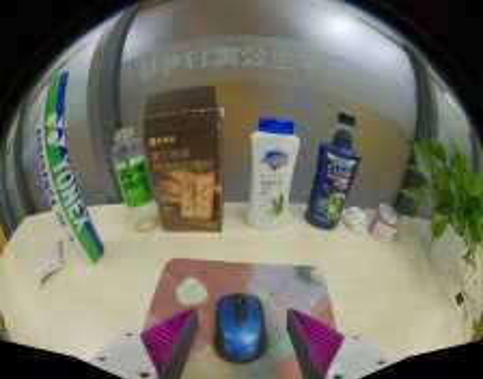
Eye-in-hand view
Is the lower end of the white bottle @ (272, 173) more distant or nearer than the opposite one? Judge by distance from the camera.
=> More distant.
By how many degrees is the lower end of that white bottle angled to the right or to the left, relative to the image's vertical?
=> Left by 6 degrees.
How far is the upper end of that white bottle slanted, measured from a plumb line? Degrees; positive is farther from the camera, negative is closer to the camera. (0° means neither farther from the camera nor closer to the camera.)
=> 1
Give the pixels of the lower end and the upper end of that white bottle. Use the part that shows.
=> (265, 228) and (277, 119)
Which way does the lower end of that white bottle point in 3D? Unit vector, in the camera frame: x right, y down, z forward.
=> x=-0.02, y=0.90, z=0.44
